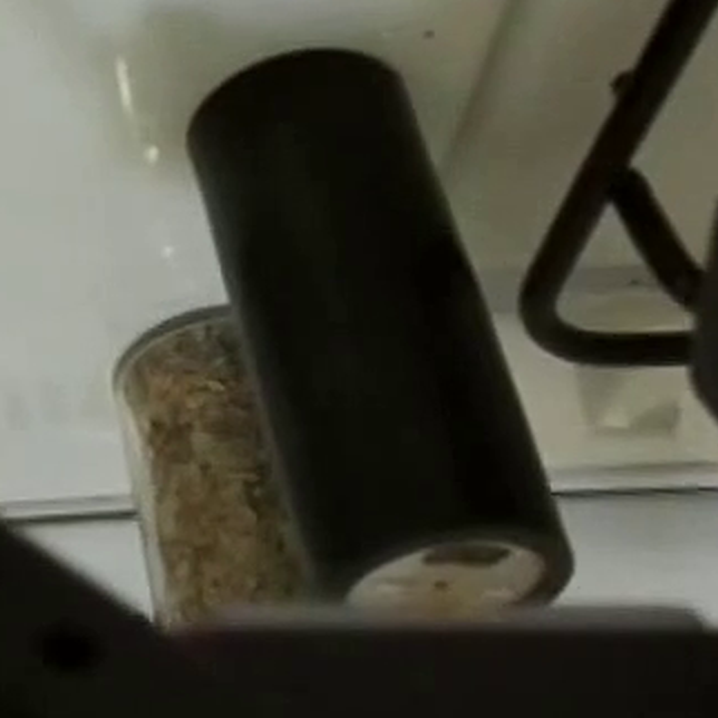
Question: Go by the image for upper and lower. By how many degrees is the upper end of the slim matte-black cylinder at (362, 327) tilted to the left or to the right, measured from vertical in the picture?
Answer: 18 deg to the left

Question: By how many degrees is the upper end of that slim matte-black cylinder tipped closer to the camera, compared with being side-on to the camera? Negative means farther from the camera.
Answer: -29

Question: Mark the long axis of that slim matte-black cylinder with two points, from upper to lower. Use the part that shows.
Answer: (277, 57) and (454, 618)

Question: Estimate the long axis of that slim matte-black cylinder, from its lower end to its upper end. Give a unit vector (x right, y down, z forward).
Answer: (-0.24, -0.86, 0.45)

